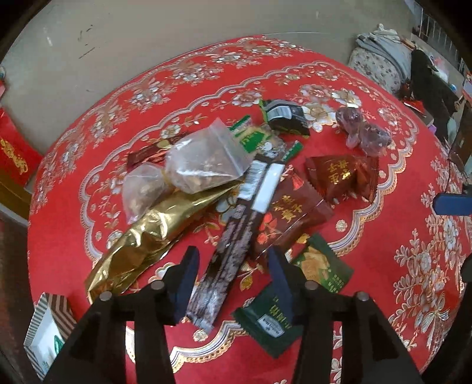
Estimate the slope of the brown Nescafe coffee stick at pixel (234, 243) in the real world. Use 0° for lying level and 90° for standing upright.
11°

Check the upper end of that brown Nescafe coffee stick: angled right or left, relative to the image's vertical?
right

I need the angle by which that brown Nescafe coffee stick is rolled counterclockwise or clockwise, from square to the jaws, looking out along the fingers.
25° clockwise

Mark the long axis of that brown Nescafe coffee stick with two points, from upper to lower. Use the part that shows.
(270, 157) and (196, 327)

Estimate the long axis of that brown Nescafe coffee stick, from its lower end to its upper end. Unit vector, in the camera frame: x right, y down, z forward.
[0.39, -0.89, 0.23]

